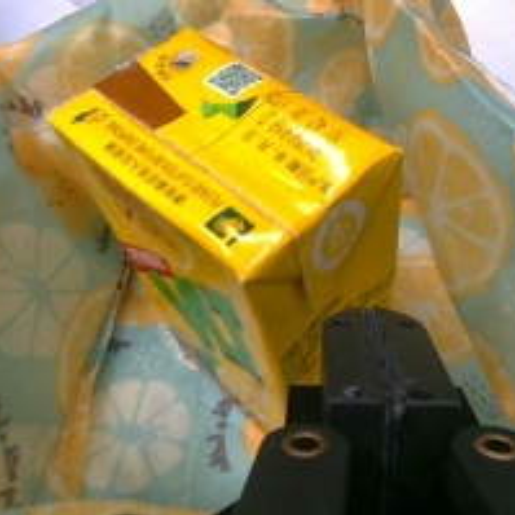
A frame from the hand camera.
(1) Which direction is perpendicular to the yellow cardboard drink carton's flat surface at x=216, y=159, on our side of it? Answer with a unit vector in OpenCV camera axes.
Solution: (-0.16, -0.56, -0.81)
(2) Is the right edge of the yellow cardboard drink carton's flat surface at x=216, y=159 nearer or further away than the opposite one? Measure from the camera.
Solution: nearer
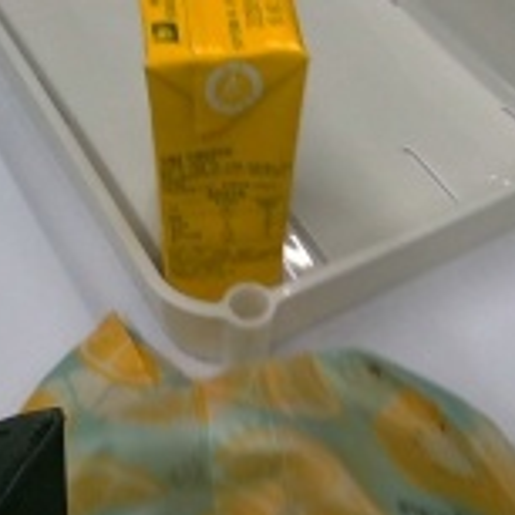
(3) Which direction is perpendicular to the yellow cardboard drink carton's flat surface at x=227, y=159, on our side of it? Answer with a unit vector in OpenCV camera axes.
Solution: (0.15, 0.74, -0.66)
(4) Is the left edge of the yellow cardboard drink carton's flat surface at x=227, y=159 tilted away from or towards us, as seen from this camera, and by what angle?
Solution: towards by 10 deg
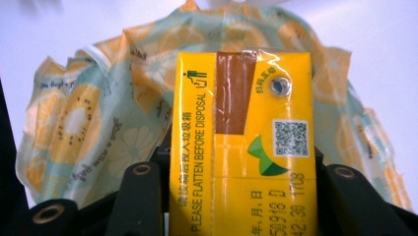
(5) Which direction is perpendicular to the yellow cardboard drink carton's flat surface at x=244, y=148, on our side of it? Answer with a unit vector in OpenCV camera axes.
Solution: (-0.06, -0.11, -0.99)
